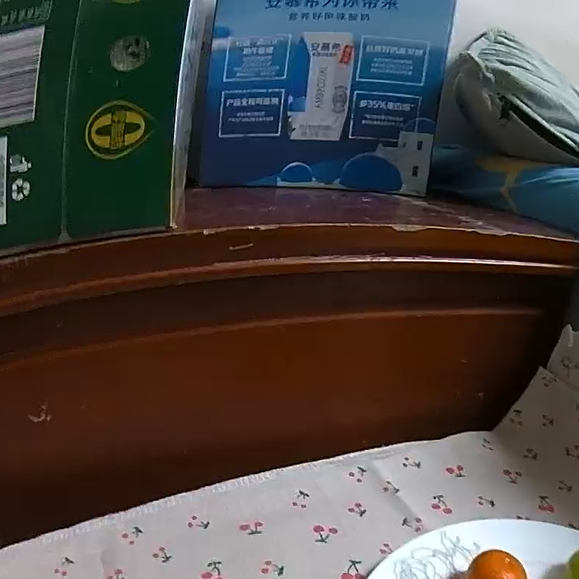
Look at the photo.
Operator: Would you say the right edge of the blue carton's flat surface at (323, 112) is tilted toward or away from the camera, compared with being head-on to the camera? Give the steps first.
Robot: Normal (right, down, forward): (-0.19, 0.25, -0.95)
Result: toward
